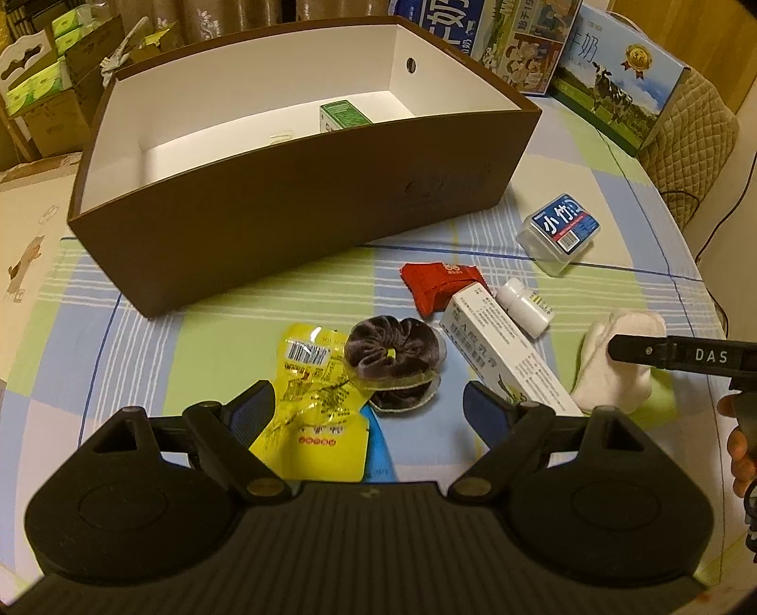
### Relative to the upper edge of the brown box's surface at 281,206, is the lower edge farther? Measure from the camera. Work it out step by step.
Normal (right, down, forward): [0.43, 0.83, -0.37]
Result: Yes.

